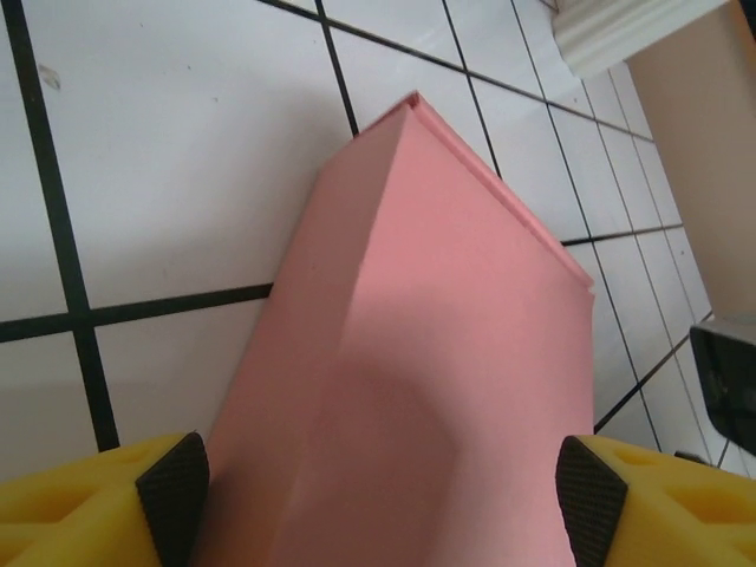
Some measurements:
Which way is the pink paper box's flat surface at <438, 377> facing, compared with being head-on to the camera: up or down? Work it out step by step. Normal (right, down, forward): [0.68, -0.24, -0.70]
Result: up
